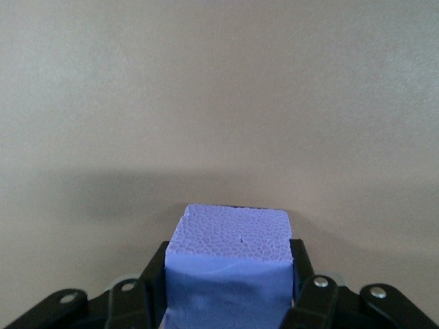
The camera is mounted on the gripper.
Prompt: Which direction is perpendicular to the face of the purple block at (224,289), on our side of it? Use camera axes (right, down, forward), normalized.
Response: [-0.11, 0.22, -0.97]

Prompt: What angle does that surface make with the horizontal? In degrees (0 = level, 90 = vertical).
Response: 9°.

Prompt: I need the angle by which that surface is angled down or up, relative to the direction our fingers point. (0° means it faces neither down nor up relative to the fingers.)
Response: 2° down.

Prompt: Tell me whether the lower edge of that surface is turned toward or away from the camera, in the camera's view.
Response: Away.

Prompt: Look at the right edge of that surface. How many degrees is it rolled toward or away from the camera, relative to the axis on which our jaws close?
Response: 1° toward.

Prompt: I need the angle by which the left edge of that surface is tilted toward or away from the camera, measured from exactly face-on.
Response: 6° away.

